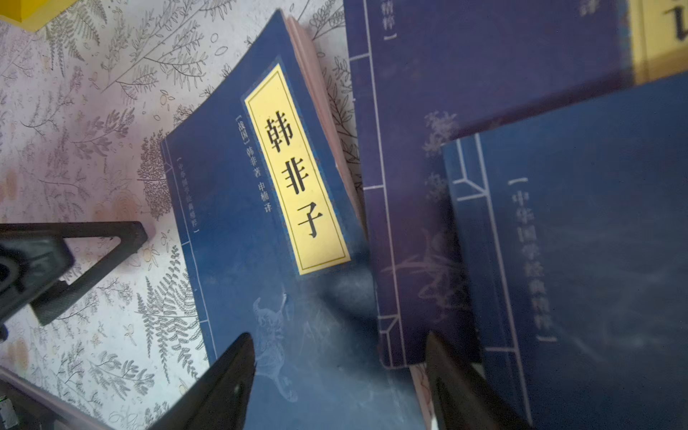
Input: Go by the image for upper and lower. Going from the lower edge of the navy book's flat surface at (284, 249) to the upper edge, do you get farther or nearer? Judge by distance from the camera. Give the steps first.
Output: Normal (right, down, forward): x=-0.42, y=0.08, z=-0.90
Result: nearer
